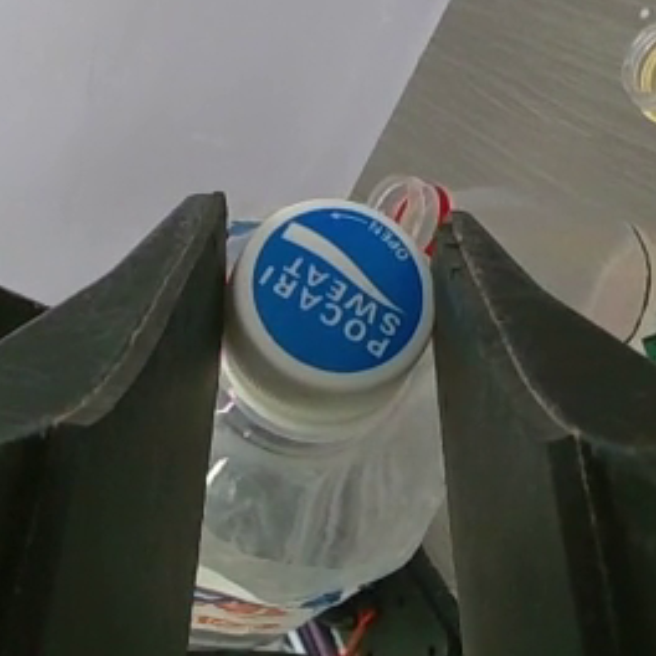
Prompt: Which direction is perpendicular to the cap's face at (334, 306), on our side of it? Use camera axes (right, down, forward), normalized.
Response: (0.20, -0.29, -0.94)

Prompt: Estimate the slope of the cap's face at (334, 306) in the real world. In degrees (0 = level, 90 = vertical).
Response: 66 degrees.

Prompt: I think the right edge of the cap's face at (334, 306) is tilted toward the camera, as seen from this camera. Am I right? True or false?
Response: False.

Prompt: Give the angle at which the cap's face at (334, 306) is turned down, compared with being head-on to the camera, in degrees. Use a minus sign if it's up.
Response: -19

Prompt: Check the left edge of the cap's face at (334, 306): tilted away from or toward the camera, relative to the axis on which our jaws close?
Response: Toward.

